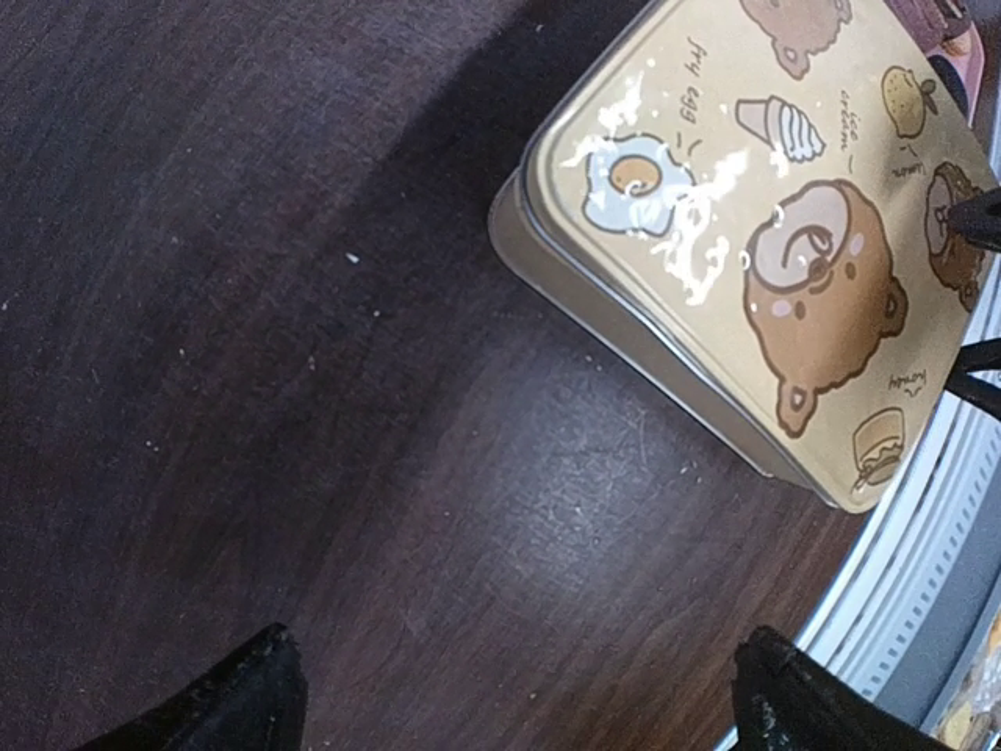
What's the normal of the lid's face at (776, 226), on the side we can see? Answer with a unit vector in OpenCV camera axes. [0.21, 0.11, -0.97]
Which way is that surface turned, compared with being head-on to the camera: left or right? right
